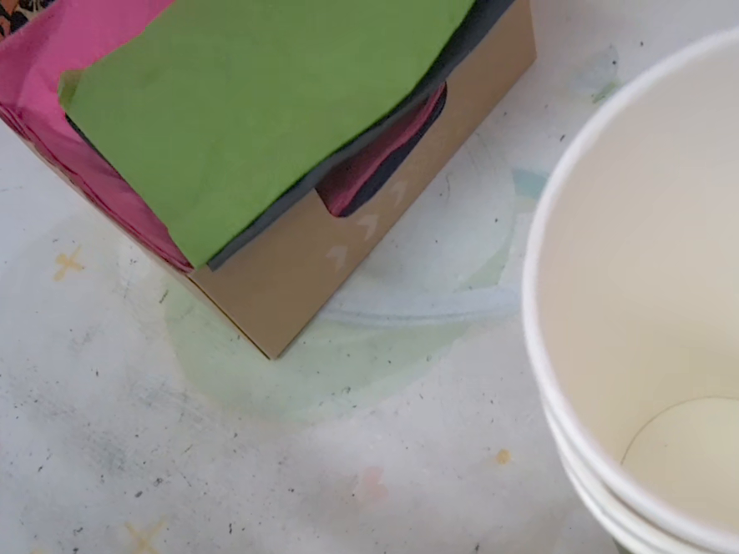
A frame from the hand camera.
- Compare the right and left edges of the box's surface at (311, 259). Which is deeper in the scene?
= right
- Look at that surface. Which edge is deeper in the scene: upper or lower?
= lower
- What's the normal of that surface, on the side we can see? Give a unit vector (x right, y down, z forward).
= x=0.62, y=0.42, z=-0.66
